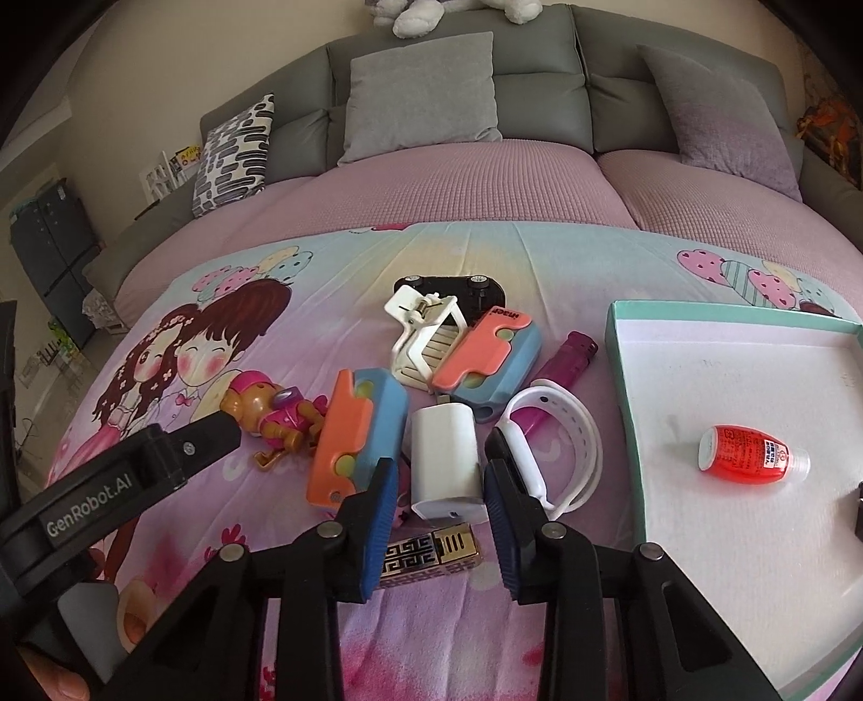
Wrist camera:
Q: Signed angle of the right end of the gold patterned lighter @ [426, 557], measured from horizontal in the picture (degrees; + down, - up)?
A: -17
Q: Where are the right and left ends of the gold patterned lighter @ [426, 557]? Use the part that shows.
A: [477, 540] and [375, 571]
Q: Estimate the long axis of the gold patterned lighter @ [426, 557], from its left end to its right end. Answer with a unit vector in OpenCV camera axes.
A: x=0.94, y=-0.33, z=0.05
